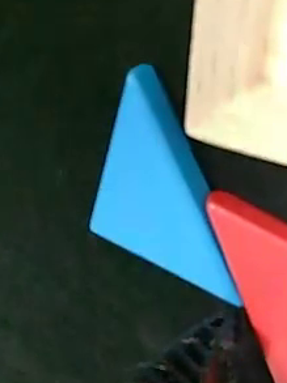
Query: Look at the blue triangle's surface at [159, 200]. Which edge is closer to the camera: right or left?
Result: the right edge
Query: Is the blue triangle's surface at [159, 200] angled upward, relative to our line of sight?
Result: no
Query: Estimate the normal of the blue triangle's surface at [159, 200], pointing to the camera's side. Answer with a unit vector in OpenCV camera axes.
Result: (-0.50, 0.43, -0.75)
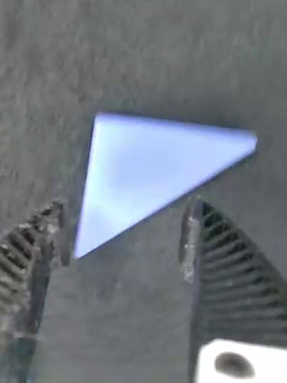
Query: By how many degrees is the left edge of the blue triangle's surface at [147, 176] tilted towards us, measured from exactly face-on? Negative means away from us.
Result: 2
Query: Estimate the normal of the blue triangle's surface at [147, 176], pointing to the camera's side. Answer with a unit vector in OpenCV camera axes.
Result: (0.02, 0.42, -0.91)
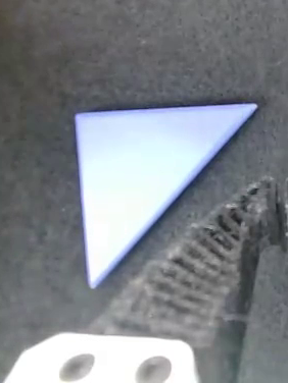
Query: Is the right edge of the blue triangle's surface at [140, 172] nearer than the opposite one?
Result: yes
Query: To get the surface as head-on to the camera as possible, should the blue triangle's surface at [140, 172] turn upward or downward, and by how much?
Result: turn it upward by 4°
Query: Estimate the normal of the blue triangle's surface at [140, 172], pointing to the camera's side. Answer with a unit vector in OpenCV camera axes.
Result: (-0.27, 0.10, -0.96)
